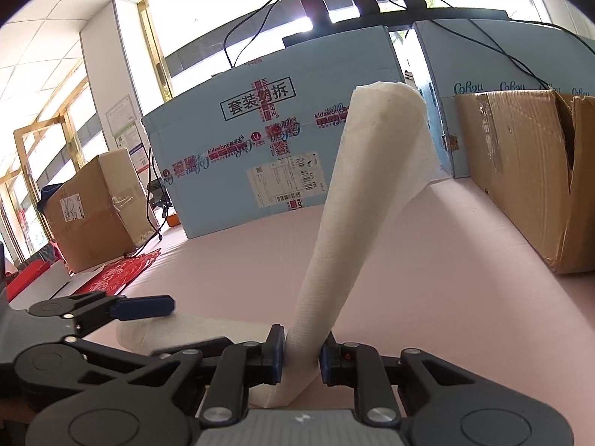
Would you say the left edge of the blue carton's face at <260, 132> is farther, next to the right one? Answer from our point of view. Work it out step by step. Normal (right, down, forward): x=-0.17, y=0.36, z=-0.92
Result: Yep.
